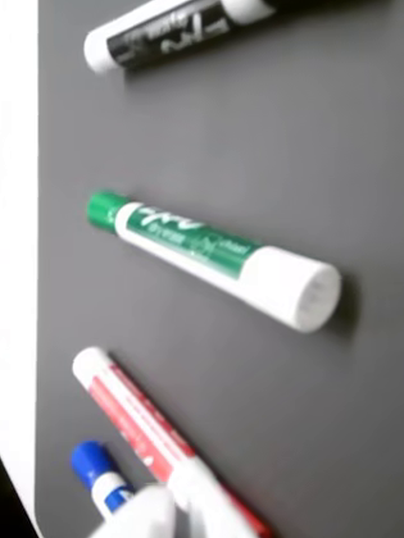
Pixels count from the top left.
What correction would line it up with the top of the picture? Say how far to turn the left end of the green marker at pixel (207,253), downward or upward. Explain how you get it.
Ends: left (89,200); right (334,309)
Result: Turn it downward by 24 degrees.
